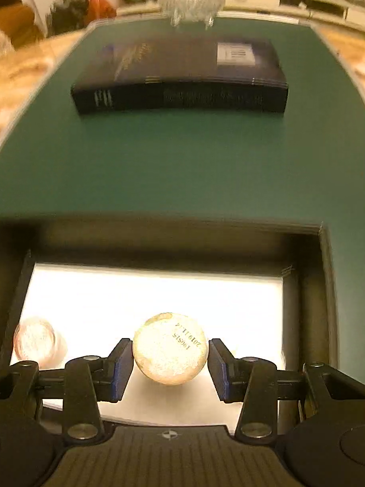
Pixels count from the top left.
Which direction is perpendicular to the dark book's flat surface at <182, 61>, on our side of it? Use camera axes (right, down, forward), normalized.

[-0.07, -0.47, -0.88]

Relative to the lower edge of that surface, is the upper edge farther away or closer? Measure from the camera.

farther away

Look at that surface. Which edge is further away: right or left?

the left edge

